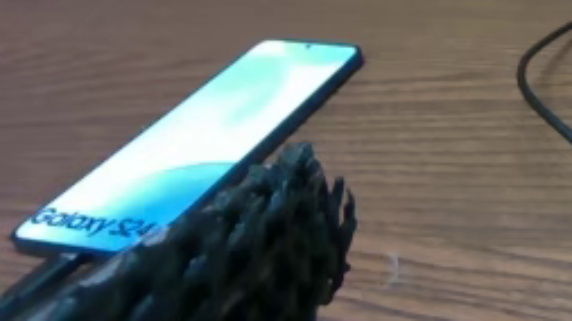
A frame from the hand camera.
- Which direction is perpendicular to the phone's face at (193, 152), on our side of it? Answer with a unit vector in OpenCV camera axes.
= [-0.32, -0.75, -0.57]
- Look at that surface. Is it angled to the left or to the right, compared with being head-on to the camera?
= left
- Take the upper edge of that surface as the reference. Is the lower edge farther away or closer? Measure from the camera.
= closer
